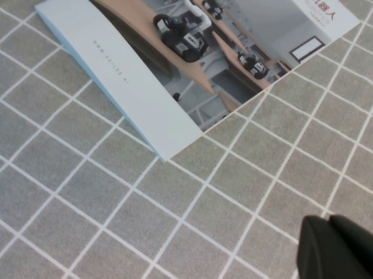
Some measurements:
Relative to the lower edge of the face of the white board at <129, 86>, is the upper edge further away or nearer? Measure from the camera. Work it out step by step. Normal (right, down, forward): [0.12, -0.39, -0.91]
Result: further away
